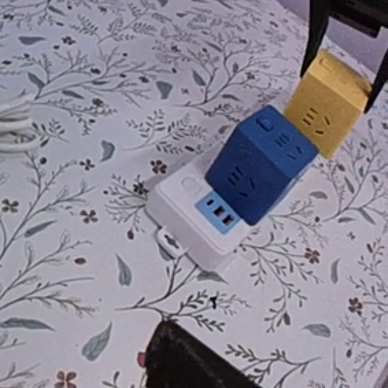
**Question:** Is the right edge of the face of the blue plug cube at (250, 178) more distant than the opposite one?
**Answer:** nope

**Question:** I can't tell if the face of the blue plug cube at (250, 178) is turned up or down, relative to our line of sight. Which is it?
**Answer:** down

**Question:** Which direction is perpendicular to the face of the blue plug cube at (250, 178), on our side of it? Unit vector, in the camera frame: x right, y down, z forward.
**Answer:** x=-0.57, y=0.38, z=-0.72

